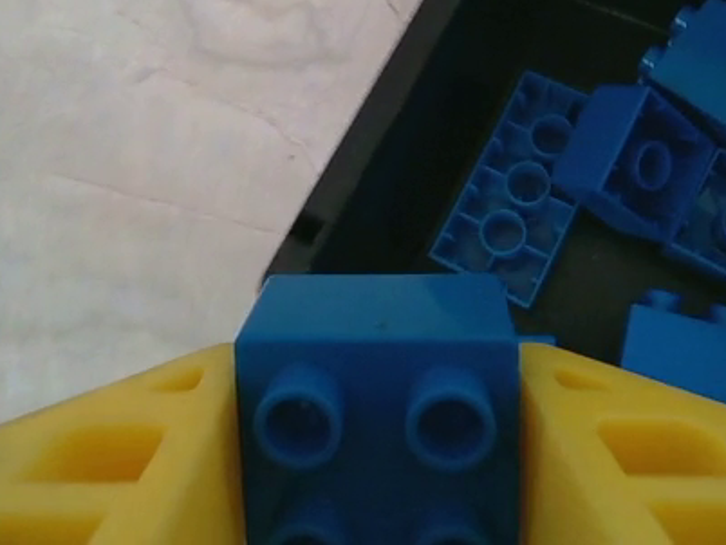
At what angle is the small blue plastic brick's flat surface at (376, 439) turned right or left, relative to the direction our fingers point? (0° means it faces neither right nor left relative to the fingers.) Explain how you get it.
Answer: Normal (right, down, forward): [-0.06, 0.31, -0.95]
Fingers: [0.01, -0.63, 0.78]
Result: Left by 3°.
